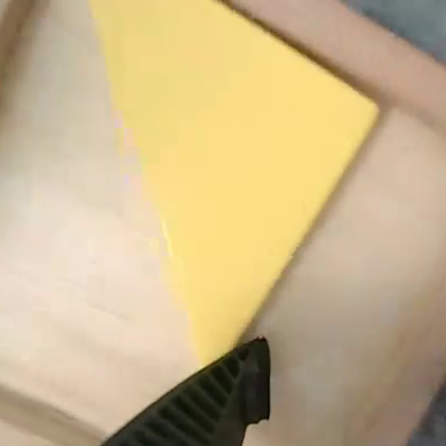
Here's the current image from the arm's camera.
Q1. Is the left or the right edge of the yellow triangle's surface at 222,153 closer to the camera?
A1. right

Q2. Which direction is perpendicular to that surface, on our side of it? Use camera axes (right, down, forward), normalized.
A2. [-0.15, 0.15, -0.98]

